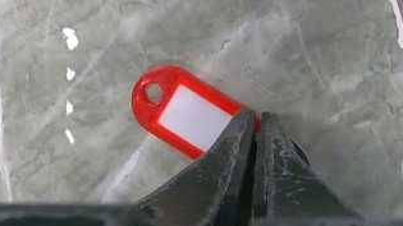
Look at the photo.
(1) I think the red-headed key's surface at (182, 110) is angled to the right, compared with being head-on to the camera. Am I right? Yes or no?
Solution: no
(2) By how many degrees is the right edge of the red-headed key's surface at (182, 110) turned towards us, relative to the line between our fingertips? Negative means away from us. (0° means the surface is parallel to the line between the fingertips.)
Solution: -1
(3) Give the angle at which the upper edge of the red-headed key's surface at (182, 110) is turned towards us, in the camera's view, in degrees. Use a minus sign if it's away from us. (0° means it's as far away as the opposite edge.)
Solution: 6
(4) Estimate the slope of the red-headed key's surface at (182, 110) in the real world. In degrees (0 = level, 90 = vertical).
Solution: 4 degrees
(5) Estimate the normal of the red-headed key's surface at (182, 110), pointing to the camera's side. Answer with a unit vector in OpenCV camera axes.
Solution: x=-0.16, y=0.10, z=-0.98
